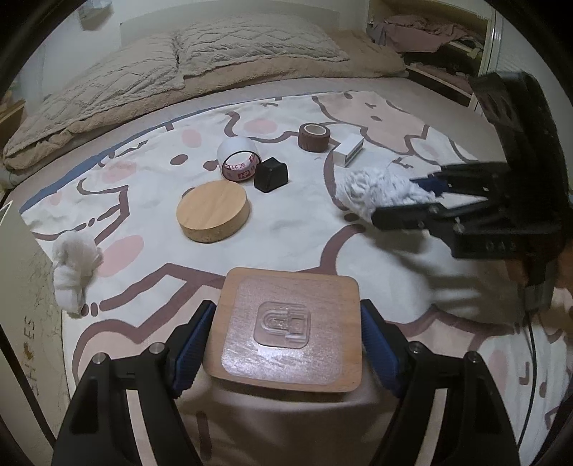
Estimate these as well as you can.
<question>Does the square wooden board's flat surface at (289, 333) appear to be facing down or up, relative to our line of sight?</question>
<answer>Up.</answer>
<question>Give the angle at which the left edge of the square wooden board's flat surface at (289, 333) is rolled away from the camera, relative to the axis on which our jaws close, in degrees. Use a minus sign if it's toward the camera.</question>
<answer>1</answer>
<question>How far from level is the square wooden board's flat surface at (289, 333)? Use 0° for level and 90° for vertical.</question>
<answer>3°.</answer>
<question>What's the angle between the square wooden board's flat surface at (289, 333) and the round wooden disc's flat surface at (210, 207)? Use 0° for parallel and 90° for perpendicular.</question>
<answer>3°.</answer>
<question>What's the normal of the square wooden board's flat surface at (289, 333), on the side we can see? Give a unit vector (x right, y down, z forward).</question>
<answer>[0.00, -0.68, -0.73]</answer>
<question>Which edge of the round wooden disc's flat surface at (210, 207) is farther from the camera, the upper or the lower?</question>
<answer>The upper edge.</answer>
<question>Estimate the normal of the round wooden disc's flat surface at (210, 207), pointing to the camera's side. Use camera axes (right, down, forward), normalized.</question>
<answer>[-0.01, -0.64, -0.77]</answer>
